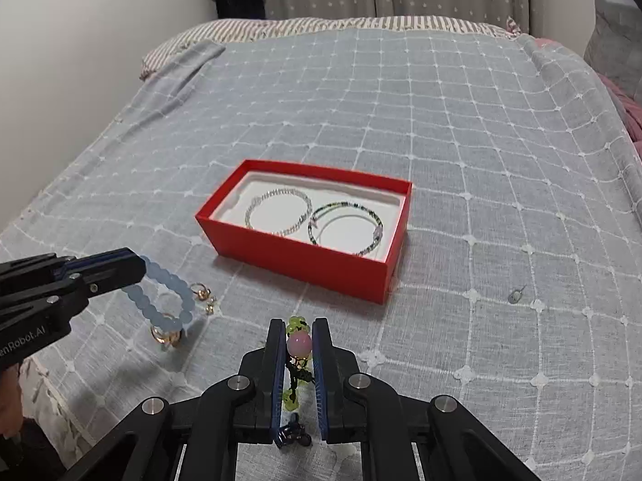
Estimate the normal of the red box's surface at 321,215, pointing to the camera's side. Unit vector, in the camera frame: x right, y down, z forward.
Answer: [-0.11, -0.61, -0.78]
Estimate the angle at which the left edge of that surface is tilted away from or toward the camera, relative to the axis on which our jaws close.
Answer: Away by 10 degrees.
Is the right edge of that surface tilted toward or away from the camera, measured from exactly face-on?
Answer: Toward.
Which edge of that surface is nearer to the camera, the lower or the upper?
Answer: Lower.
